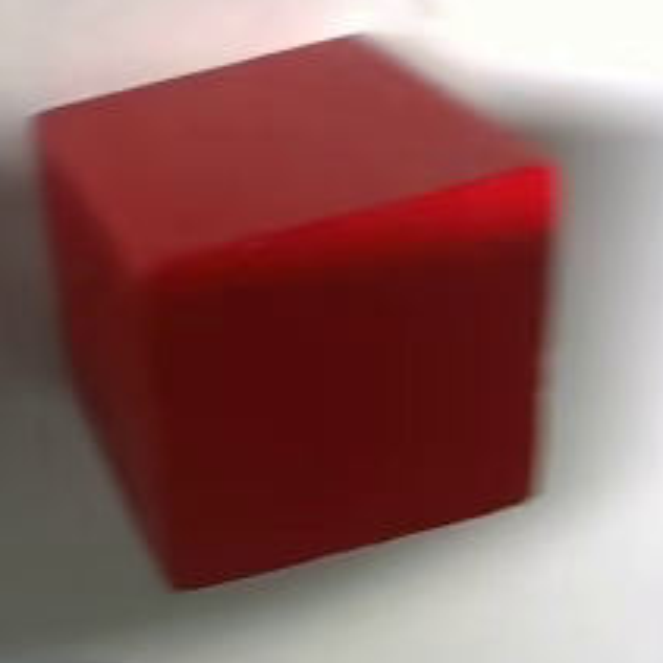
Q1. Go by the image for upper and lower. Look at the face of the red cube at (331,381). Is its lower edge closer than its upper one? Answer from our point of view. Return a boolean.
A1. False

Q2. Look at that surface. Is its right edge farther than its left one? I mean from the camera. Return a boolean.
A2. True

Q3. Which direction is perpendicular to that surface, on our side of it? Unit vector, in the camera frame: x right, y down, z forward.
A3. [0.42, 0.45, -0.79]

